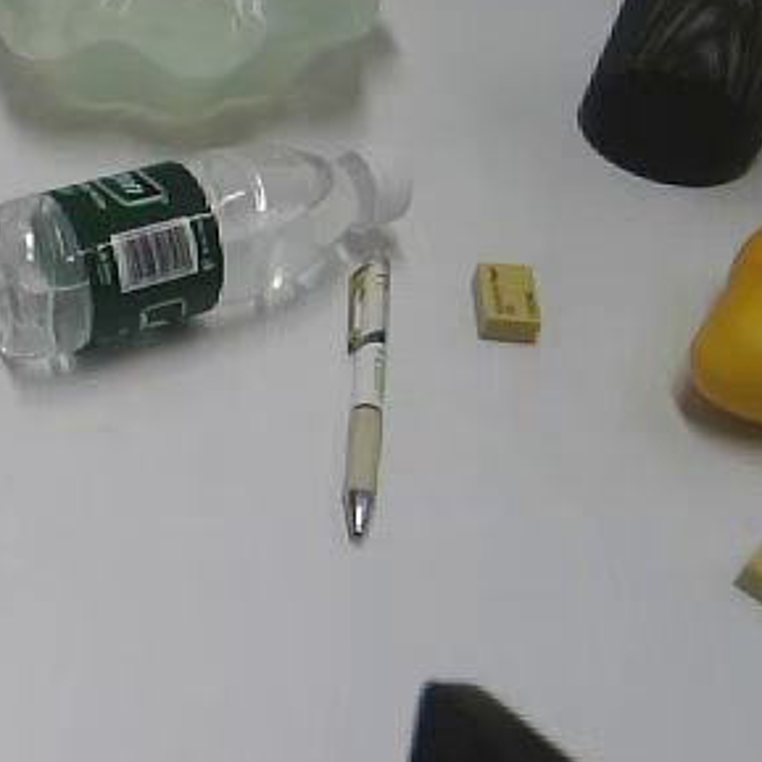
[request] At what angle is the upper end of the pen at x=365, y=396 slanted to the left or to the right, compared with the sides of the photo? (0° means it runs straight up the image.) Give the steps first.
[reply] Ends: upper x=372, y=249; lower x=359, y=542
Result: 2° right
